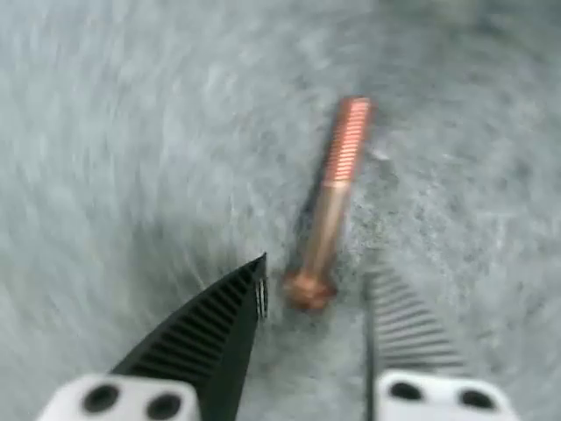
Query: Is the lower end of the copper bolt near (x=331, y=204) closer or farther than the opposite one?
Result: farther
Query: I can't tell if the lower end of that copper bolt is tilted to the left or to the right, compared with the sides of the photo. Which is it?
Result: to the left
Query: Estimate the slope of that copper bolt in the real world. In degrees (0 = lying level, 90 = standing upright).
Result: 3°
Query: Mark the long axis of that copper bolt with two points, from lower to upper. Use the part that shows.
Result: (x=305, y=309) and (x=357, y=96)
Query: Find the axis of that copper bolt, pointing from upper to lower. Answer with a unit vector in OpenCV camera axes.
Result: [-0.19, 0.93, 0.31]
